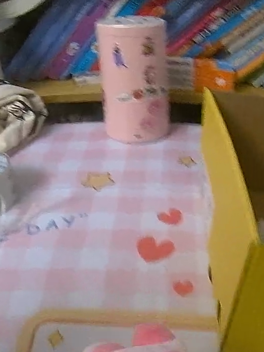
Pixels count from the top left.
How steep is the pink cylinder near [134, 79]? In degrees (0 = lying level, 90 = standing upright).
89°.

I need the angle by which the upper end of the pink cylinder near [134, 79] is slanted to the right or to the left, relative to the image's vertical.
To the left by 4°.

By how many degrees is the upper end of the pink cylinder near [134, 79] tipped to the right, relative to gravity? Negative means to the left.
0

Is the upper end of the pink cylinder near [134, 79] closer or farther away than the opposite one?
Closer.

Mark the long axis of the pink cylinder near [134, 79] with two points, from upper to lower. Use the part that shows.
[129, 16] and [139, 143]

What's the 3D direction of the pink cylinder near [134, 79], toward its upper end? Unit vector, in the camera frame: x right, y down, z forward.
[-0.05, -0.84, -0.54]

